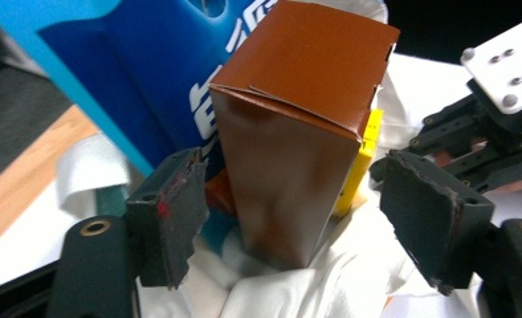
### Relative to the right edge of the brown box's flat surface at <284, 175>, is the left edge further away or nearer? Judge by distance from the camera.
Further away.

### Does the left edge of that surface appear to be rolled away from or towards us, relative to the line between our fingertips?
Away.

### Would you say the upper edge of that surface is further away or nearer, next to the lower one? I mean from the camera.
Nearer.

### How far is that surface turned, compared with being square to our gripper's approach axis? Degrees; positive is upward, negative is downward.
-36

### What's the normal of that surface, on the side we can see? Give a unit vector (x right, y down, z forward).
(-0.43, 0.73, -0.53)

